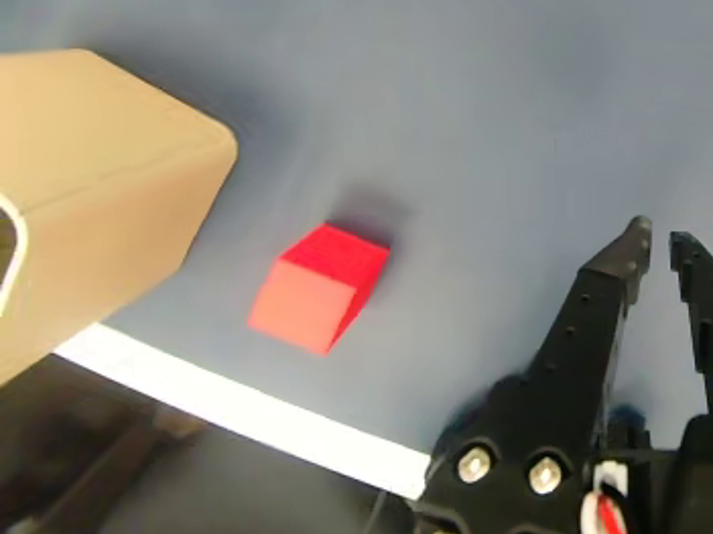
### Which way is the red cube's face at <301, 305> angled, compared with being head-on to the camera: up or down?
Down

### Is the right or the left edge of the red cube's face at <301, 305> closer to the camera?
Right

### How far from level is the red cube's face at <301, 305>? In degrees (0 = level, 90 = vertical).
5°

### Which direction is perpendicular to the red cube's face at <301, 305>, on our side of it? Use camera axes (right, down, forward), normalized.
x=-0.39, y=0.35, z=-0.85

